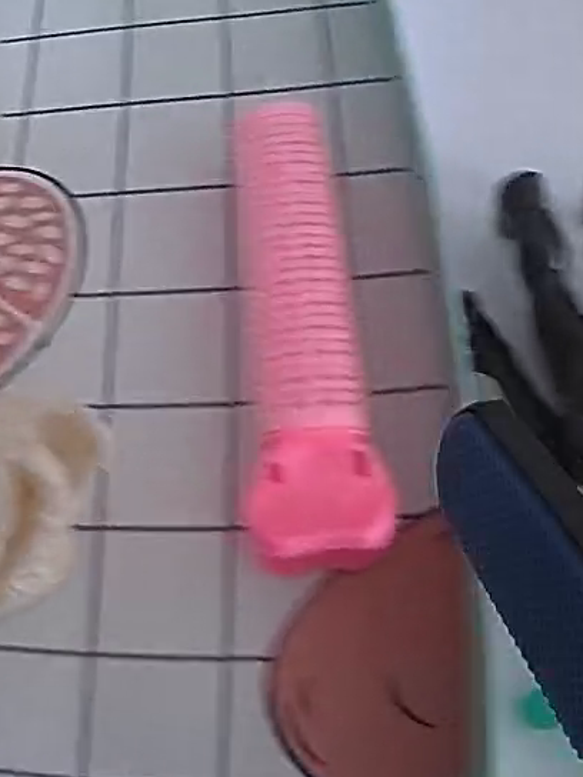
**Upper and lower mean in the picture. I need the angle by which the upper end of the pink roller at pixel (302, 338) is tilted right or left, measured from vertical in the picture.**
6 deg left

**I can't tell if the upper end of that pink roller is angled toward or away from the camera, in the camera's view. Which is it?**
away

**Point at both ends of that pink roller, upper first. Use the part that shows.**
(271, 104) and (322, 571)

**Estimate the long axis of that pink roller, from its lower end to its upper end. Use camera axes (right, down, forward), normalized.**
[-0.10, -0.93, 0.36]

